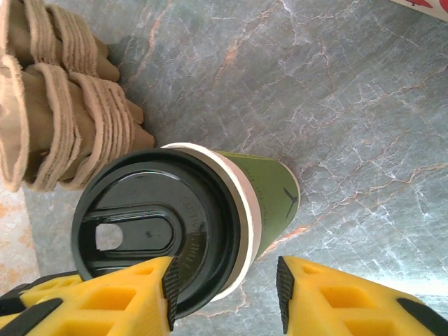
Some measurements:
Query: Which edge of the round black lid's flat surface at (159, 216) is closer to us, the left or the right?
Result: Right.
